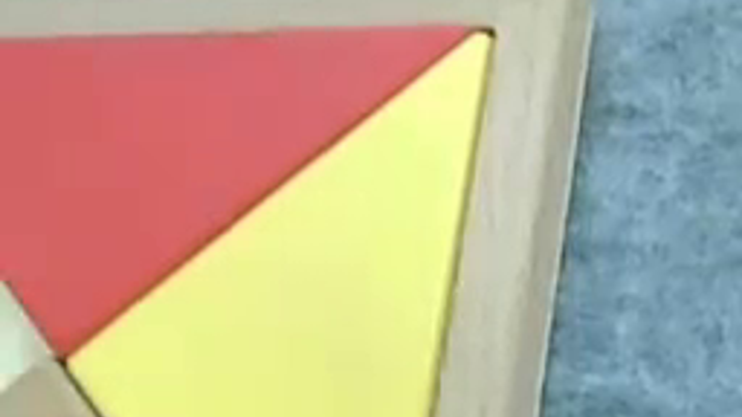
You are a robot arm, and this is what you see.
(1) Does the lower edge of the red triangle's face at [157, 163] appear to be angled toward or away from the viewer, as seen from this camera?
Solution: toward the viewer
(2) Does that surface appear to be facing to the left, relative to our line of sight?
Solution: yes
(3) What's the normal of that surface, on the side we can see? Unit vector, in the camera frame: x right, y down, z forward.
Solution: (-0.45, -0.48, -0.75)
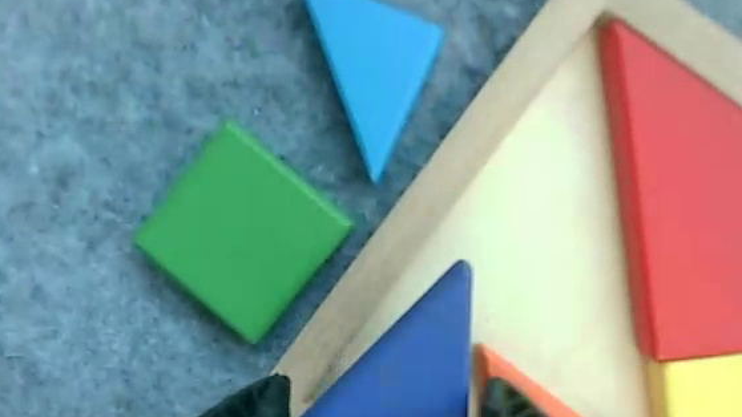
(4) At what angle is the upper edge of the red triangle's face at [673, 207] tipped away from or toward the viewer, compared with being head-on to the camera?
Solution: 4° away from the viewer
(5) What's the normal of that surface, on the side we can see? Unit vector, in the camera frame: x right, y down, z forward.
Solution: (-0.05, -0.08, -1.00)
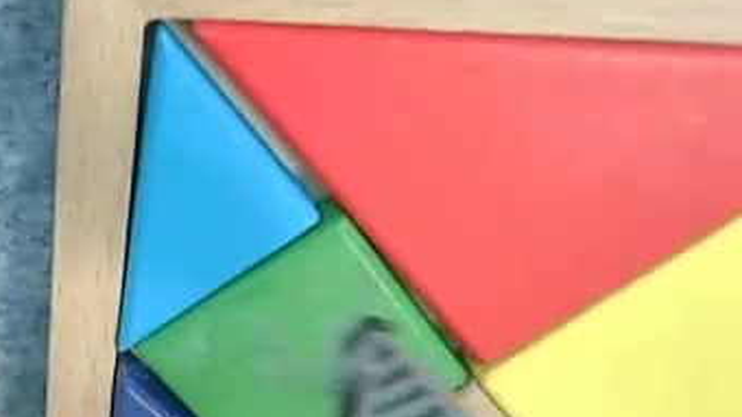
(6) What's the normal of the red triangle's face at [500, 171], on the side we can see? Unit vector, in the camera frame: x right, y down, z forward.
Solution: (0.25, 0.45, -0.86)
